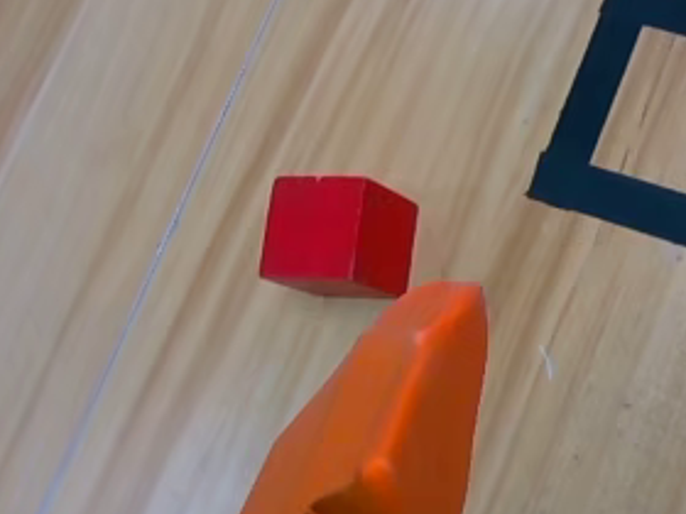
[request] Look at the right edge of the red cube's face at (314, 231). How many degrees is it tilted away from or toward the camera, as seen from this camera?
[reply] 36 deg toward the camera.
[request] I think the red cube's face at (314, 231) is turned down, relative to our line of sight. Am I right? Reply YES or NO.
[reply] NO
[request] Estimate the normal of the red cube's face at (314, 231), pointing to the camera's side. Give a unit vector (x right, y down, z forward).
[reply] [-0.55, -0.22, -0.81]
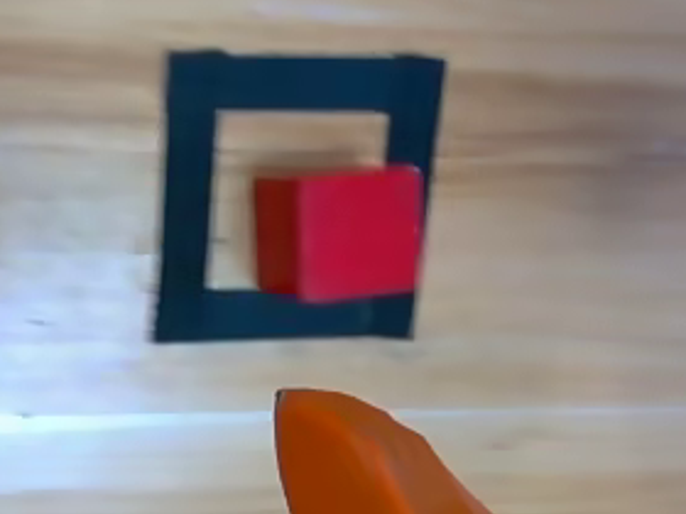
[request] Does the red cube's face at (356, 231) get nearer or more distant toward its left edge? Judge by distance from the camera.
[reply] Nearer.
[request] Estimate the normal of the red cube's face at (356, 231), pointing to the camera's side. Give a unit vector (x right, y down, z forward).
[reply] [0.47, 0.14, -0.87]
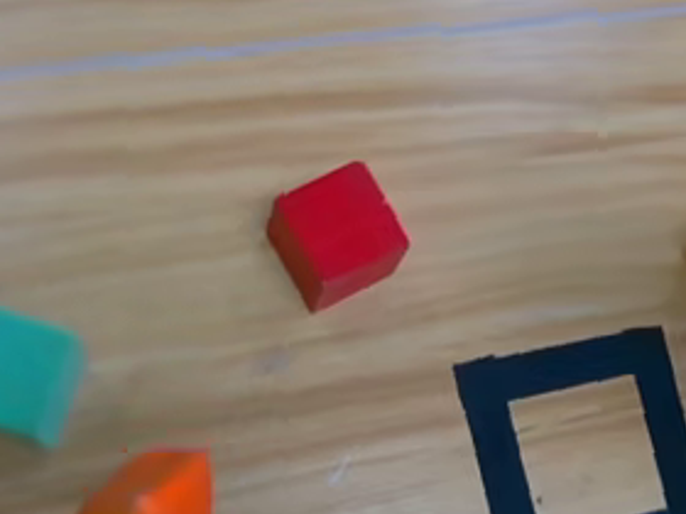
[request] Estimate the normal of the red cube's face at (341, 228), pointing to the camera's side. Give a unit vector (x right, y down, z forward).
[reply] [0.14, -0.33, -0.93]
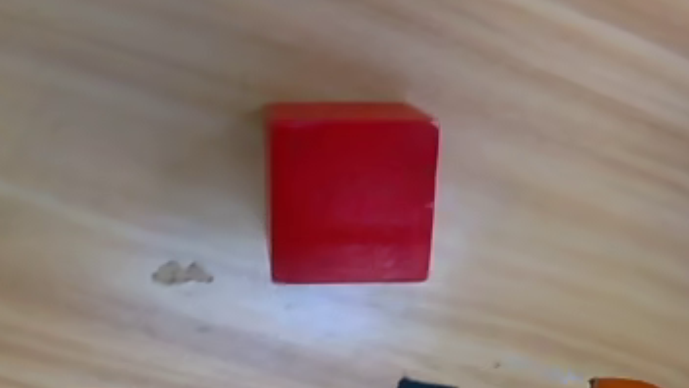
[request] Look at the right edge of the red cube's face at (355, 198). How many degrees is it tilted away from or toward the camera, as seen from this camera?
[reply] 9 deg away from the camera.
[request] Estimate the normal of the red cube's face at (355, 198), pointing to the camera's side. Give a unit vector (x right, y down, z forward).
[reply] [0.13, 0.19, -0.97]
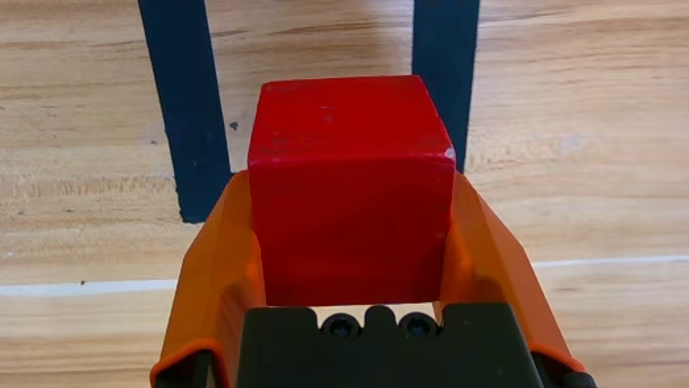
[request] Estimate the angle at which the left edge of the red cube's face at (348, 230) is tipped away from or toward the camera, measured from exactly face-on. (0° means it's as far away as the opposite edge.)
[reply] 4 deg toward the camera.
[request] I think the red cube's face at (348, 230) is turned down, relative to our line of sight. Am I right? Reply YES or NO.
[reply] YES
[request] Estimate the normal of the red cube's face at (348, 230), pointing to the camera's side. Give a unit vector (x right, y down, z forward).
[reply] [0.04, 0.58, -0.82]
